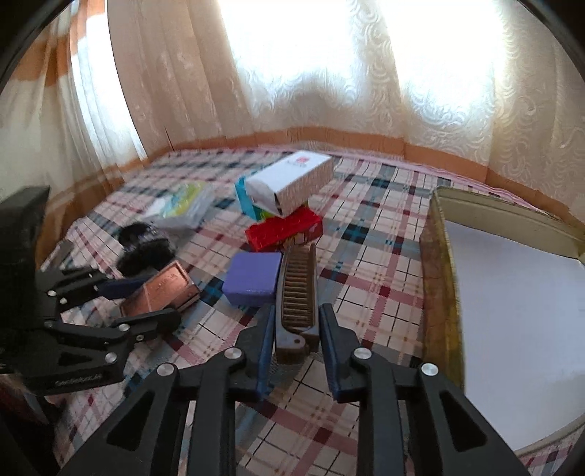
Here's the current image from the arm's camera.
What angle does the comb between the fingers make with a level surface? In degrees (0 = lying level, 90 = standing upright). 0°
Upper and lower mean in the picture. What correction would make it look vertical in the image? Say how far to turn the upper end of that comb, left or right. turn it left by 2°
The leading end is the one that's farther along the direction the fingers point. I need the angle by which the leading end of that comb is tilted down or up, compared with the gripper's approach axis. up by 30°
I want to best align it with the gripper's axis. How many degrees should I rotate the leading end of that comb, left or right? turn it left by 2°
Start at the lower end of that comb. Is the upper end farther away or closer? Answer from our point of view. farther away
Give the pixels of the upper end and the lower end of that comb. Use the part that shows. (299, 243) and (295, 364)
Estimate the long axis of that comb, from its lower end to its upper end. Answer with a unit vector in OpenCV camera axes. [0.04, -0.66, 0.75]
